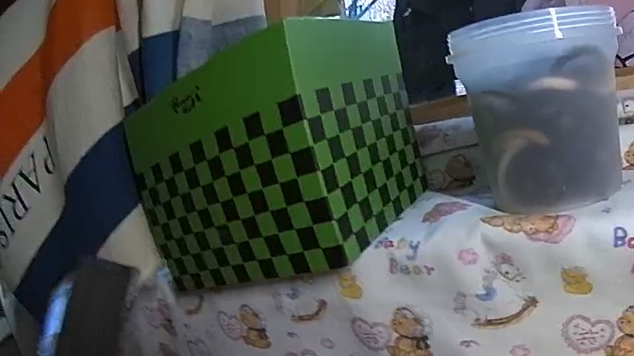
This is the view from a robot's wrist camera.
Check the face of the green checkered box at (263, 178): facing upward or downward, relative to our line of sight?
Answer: Down.
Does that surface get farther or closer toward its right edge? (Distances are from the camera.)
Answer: Closer.
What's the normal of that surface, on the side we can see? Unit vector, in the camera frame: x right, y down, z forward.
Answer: [-0.53, 0.29, -0.80]
